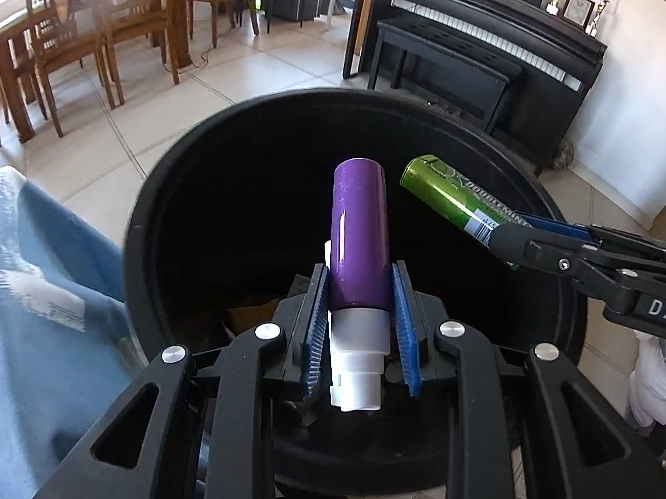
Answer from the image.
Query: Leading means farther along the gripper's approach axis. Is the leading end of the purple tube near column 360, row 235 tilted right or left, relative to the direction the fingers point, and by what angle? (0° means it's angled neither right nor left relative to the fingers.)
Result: 2° right
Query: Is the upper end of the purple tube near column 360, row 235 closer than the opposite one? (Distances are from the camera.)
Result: no
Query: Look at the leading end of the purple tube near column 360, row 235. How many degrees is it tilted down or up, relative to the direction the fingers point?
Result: 36° up
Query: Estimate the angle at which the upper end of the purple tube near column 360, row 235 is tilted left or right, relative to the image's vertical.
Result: 2° right
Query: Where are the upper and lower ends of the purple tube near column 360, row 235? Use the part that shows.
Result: column 362, row 158 and column 357, row 311
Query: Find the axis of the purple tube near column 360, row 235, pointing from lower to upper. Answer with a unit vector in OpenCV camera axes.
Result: (0.07, -0.88, 0.47)
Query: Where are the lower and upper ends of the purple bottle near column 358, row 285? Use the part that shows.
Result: column 357, row 411 and column 359, row 158
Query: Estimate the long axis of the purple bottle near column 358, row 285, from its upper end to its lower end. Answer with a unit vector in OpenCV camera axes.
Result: (-0.05, 0.89, -0.46)
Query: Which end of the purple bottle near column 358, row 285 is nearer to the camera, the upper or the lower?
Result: the lower end
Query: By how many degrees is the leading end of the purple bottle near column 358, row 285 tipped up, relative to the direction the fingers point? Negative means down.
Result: 37
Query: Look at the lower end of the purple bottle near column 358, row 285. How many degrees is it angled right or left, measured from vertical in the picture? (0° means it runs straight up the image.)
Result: 0°
